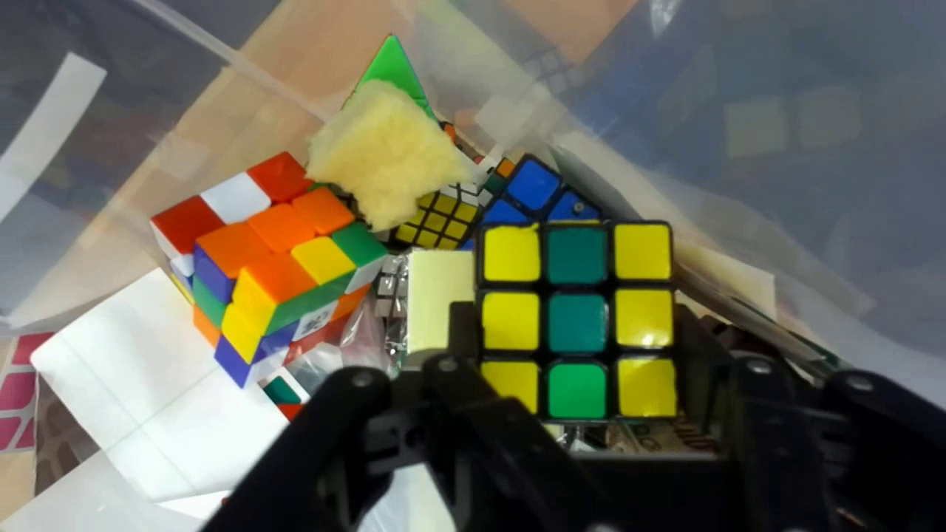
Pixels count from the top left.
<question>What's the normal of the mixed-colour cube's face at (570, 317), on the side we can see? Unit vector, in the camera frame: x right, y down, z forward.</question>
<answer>[-0.03, -0.13, -0.99]</answer>
